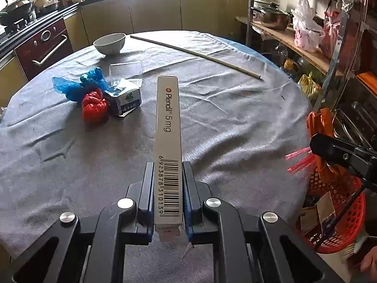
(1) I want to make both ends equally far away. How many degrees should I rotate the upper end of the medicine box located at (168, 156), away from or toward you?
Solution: Turn it toward me by 28 deg
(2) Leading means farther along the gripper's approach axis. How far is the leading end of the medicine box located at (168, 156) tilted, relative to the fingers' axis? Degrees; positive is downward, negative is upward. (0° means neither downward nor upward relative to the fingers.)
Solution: -41
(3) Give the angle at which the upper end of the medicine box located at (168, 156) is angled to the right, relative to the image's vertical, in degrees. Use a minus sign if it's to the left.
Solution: 0
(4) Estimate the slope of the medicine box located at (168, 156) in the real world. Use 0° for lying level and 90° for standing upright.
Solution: 12 deg
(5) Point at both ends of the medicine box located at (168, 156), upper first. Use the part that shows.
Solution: (167, 75) and (169, 237)
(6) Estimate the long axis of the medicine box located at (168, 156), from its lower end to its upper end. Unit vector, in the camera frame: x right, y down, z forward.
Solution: x=-0.06, y=-0.89, z=0.45
